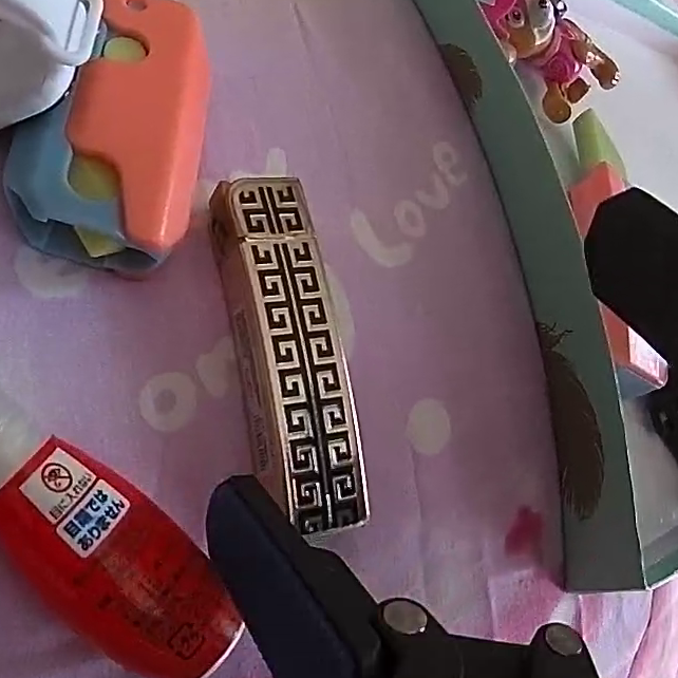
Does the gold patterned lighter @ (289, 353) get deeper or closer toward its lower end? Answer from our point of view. closer
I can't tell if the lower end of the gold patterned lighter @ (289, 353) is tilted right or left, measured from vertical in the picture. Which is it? right
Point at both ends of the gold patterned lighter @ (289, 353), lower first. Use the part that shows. (316, 536) and (245, 173)
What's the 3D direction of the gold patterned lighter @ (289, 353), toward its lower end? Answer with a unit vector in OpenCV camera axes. [0.23, 0.95, -0.20]
